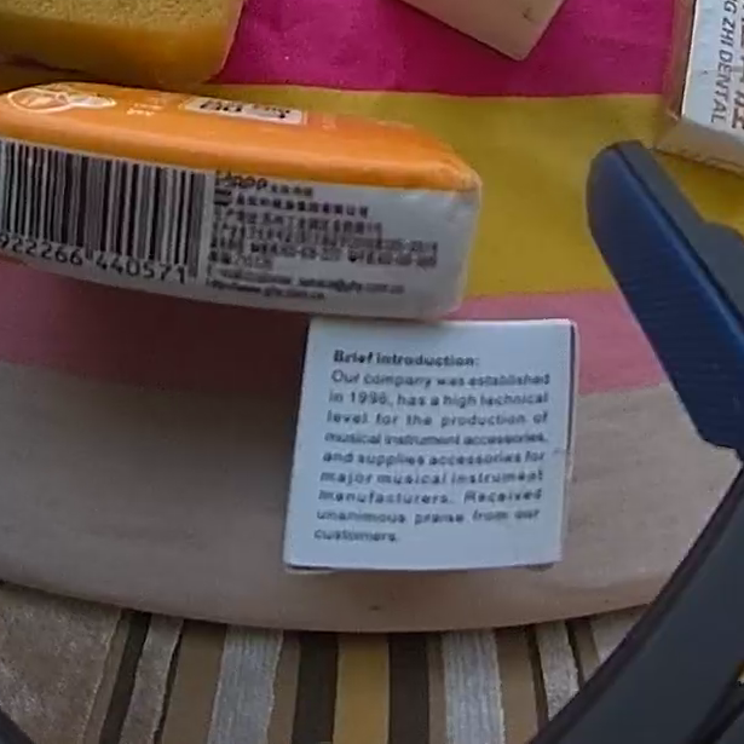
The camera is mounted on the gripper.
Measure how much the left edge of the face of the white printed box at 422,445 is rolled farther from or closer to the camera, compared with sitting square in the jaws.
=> 0°
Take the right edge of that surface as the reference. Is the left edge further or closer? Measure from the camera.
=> closer
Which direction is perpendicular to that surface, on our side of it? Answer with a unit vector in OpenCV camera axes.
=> x=0.11, y=-0.01, z=-0.99
